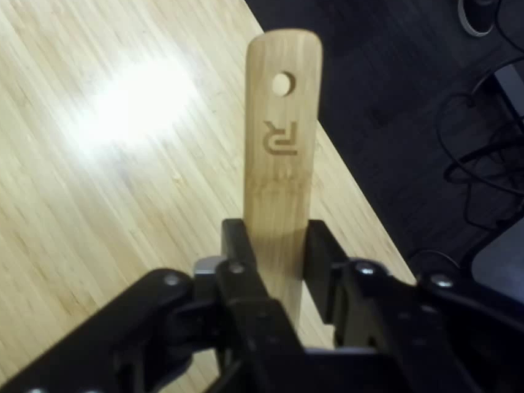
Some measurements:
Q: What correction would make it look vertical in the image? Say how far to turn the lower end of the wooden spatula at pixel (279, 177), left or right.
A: turn it right by 1 degree
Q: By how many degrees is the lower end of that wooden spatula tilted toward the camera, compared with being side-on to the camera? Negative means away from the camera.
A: -16
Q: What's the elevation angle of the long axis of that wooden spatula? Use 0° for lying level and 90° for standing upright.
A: 22 degrees
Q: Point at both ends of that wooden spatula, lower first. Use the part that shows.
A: (276, 321) and (282, 29)
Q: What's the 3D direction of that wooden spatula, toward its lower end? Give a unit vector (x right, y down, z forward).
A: (-0.01, 0.96, 0.29)
